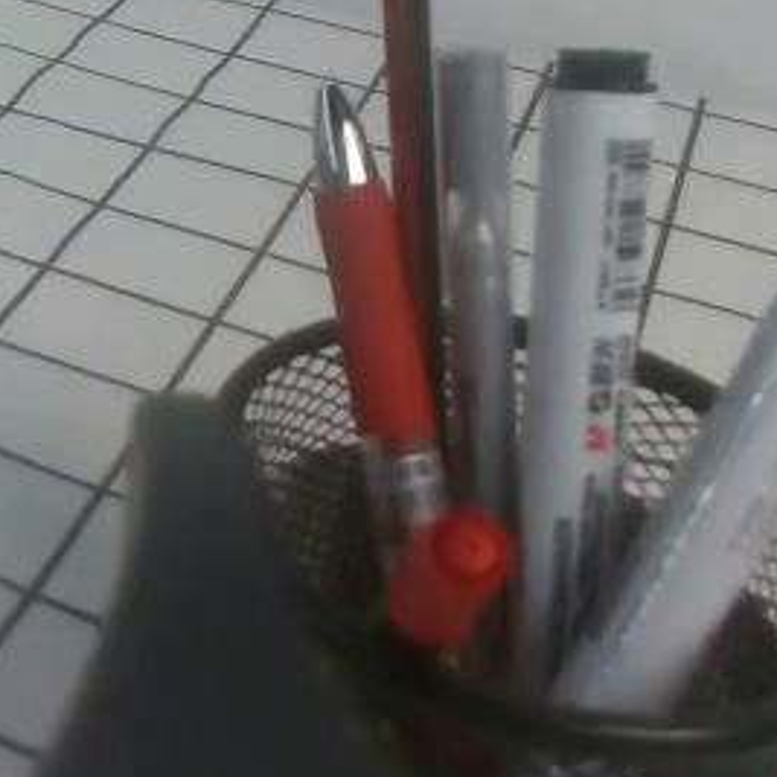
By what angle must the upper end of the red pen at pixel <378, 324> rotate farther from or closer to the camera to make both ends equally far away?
turn it farther from the camera by 3 degrees
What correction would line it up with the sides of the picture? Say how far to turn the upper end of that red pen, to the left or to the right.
turn it right by 11 degrees
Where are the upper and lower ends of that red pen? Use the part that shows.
<331, 85> and <428, 573>
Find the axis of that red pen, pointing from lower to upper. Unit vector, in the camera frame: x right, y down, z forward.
(-0.17, -0.98, -0.08)
